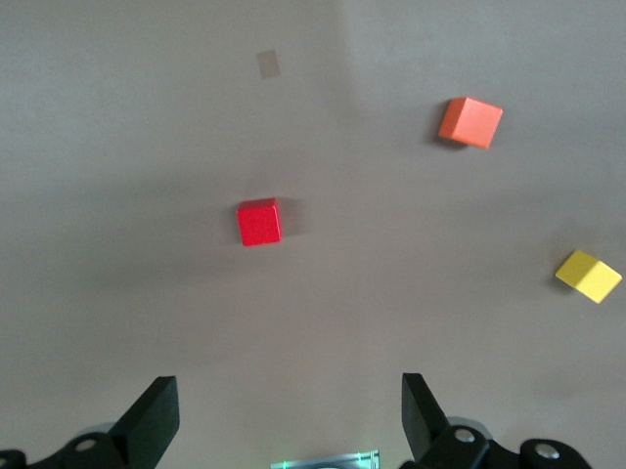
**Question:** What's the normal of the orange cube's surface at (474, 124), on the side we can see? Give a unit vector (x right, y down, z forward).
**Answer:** [0.03, 0.31, -0.95]

